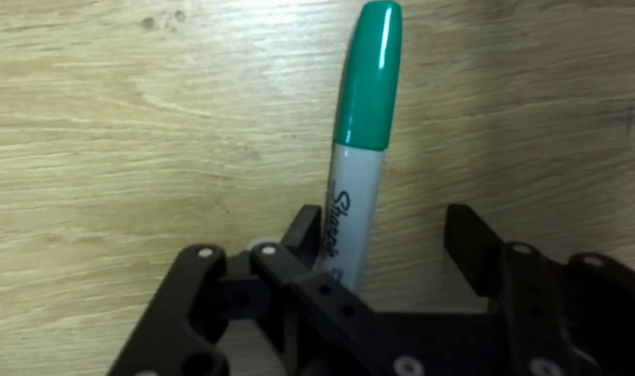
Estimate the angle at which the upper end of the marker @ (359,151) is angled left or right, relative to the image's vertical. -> 9 deg right
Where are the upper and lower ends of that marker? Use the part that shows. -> (383,0) and (337,288)
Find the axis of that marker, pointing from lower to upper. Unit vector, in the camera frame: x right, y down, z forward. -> [0.14, -0.97, -0.18]
